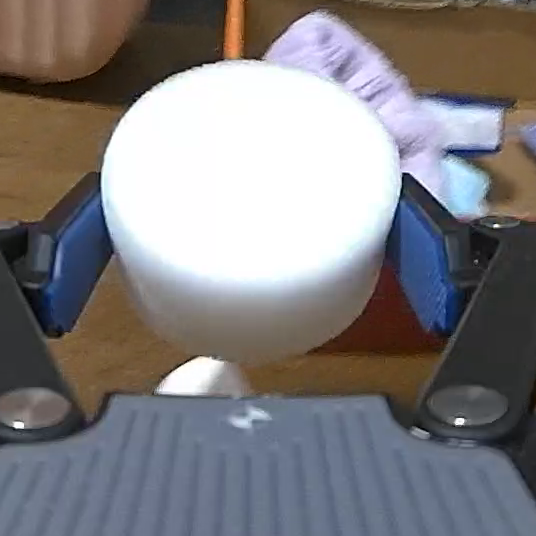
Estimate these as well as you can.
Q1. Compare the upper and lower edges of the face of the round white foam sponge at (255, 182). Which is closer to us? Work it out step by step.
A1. Normal (right, down, forward): x=0.05, y=-0.45, z=-0.89
Result: lower

